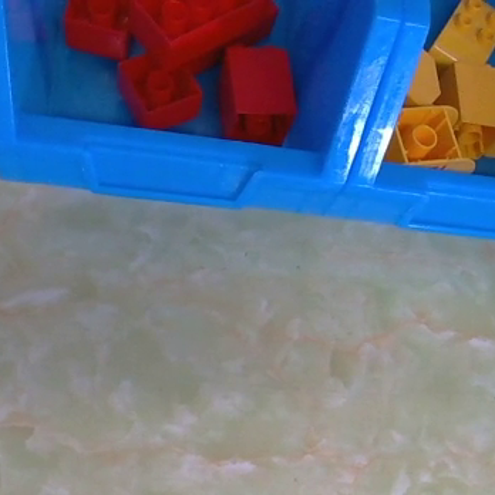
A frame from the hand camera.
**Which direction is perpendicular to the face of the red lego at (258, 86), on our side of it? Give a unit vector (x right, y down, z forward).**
x=0.13, y=-0.43, z=-0.89

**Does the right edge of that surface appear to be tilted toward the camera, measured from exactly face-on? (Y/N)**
N

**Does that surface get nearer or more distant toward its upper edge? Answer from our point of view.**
more distant

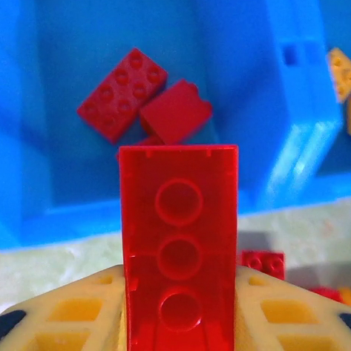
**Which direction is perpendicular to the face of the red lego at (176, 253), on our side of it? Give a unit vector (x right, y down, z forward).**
x=0.00, y=0.05, z=-1.00

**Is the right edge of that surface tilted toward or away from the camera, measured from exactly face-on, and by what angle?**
0 degrees

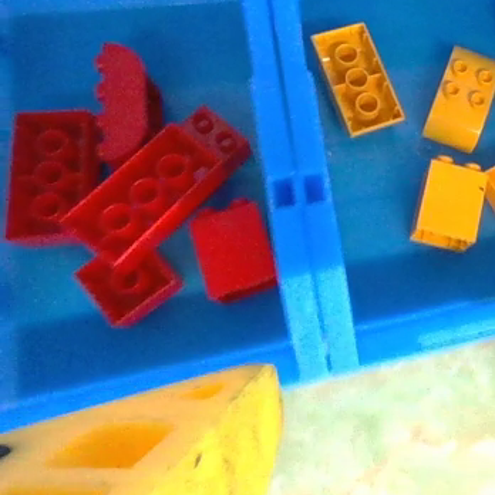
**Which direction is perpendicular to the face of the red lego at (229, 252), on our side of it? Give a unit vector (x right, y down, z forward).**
x=-0.12, y=-0.15, z=-0.98

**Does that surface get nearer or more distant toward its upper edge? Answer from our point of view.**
more distant

